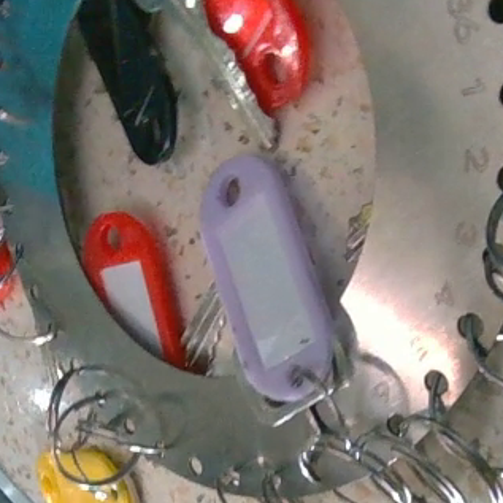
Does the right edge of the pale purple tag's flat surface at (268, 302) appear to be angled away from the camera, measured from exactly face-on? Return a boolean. False
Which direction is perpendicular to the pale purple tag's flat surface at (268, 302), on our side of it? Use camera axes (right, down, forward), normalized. [-0.67, -0.01, -0.74]
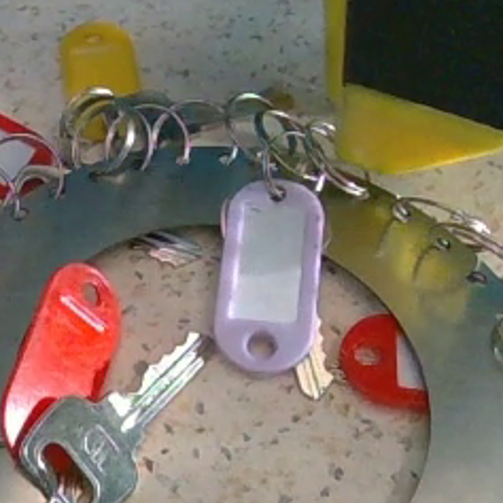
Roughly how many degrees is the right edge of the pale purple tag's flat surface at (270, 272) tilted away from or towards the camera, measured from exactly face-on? 0°.
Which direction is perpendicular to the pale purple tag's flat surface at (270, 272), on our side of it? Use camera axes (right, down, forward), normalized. [-0.02, -0.54, -0.84]
